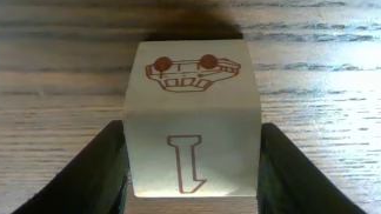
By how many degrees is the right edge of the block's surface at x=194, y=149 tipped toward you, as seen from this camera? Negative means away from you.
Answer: 1
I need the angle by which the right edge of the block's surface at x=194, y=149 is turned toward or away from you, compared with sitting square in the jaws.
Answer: 0 degrees.
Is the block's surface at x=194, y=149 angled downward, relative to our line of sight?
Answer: Yes.
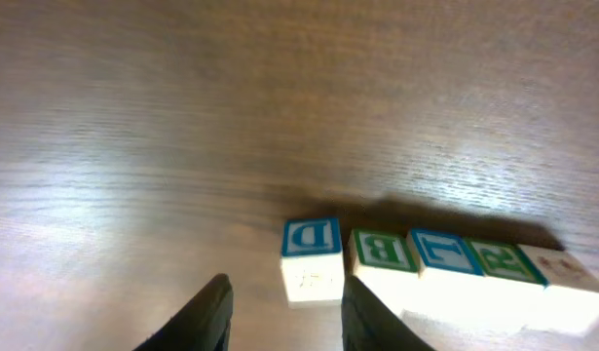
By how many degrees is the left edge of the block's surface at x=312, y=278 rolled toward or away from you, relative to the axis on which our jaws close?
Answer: Away from me by 1 degree.
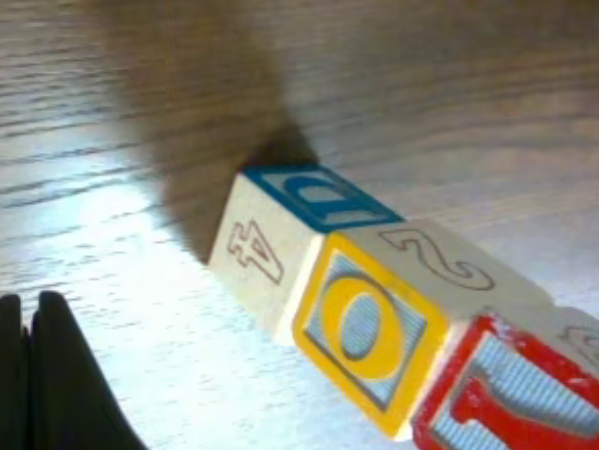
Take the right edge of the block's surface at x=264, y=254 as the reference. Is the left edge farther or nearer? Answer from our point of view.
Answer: Farther.
